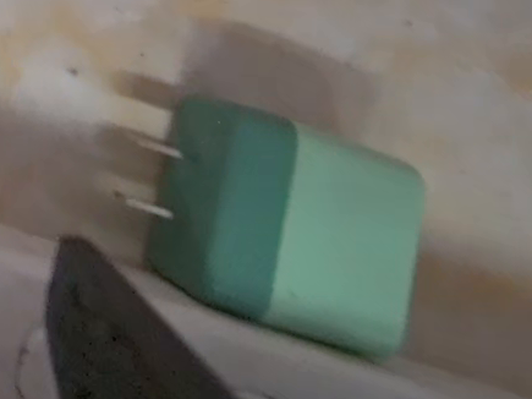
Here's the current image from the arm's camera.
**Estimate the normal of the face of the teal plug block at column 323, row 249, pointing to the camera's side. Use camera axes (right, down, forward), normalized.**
x=0.55, y=0.20, z=-0.81

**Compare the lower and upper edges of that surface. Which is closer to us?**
Upper.

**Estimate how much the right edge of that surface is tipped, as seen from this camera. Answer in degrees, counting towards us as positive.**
-37

